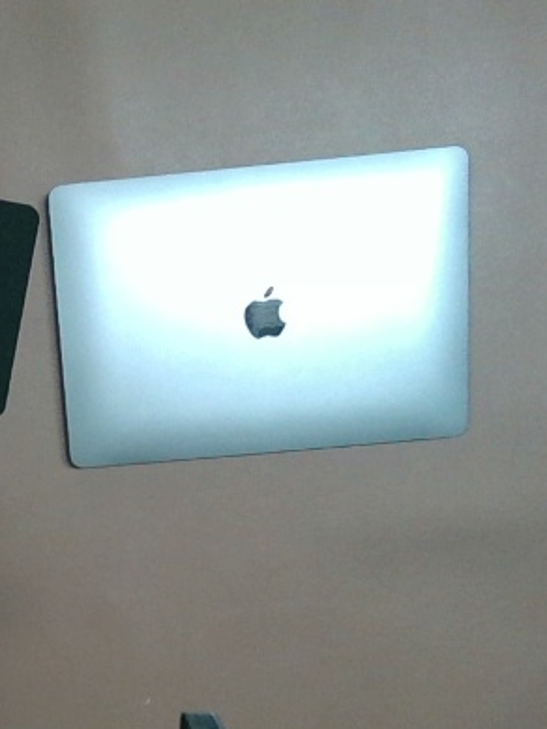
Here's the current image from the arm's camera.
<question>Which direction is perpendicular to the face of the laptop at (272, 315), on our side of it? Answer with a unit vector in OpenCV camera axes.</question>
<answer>x=0.30, y=0.04, z=-0.95</answer>
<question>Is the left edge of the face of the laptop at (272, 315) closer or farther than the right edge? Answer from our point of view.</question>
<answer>closer</answer>
